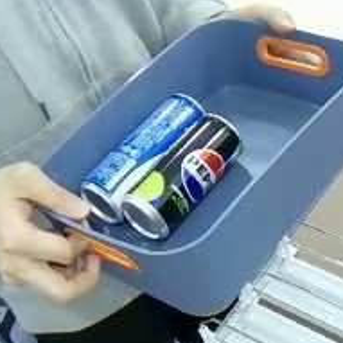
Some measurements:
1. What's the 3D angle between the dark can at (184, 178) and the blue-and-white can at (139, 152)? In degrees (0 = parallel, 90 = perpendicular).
2 degrees.
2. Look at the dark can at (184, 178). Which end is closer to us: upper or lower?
Lower.
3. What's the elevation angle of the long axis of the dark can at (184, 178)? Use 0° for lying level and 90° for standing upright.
3 degrees.
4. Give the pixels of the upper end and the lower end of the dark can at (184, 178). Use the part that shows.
(233, 127) and (136, 230)
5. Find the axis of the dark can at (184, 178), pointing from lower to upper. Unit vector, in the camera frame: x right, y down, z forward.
(0.60, -0.64, 0.48)
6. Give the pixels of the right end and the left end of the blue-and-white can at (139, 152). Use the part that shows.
(194, 99) and (86, 207)
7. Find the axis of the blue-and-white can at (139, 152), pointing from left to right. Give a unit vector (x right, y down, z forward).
(0.61, -0.65, 0.45)
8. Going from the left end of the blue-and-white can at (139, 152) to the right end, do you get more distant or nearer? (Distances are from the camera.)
More distant.
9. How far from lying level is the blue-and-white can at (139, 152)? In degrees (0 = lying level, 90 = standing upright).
1 degree.
